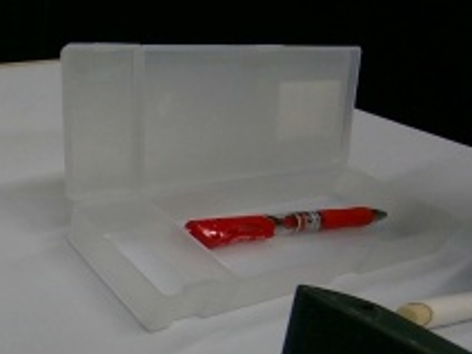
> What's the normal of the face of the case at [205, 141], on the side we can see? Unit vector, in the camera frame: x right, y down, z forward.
[0.76, 0.16, -0.63]
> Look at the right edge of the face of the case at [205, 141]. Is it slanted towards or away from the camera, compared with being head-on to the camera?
away from the camera
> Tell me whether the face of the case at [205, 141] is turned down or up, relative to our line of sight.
down
